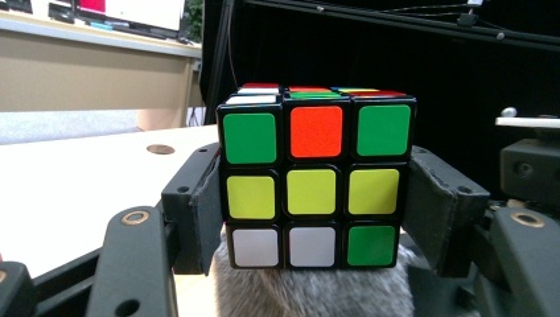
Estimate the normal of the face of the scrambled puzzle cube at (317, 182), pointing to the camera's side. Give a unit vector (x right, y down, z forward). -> x=-0.05, y=0.30, z=-0.95
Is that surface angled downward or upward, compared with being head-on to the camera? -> downward
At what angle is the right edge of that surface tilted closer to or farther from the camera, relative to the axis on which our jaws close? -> 3 deg closer to the camera
